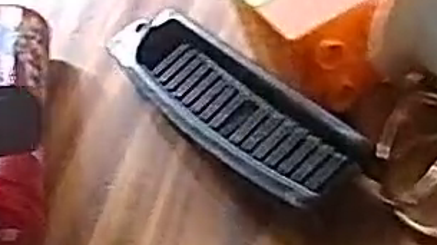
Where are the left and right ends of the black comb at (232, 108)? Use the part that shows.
(125, 25) and (339, 193)
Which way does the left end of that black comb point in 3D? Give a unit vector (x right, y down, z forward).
x=-0.53, y=-0.44, z=0.72
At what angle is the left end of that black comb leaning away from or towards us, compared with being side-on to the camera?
away from us by 48°
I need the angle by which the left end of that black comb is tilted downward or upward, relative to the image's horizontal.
upward by 38°
